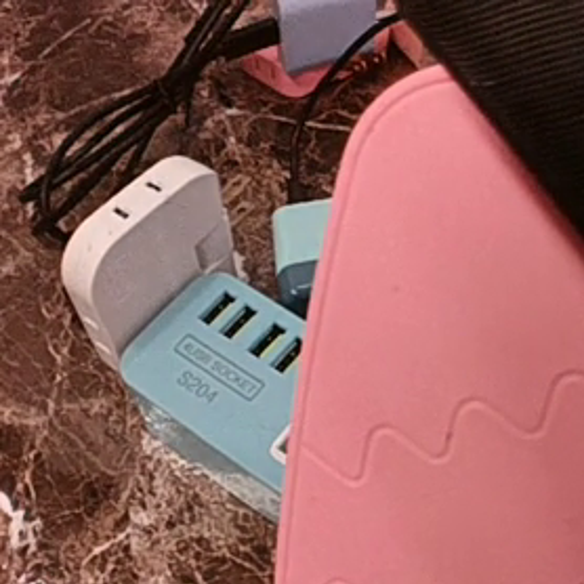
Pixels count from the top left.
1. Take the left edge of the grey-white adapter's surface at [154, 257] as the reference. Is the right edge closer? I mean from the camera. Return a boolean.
False
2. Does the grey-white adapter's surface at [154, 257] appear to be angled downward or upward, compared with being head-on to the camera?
Downward
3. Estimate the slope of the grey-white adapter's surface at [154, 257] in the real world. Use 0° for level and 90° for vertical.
87°
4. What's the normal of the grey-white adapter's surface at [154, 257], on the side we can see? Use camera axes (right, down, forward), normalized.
[0.72, 0.44, -0.53]
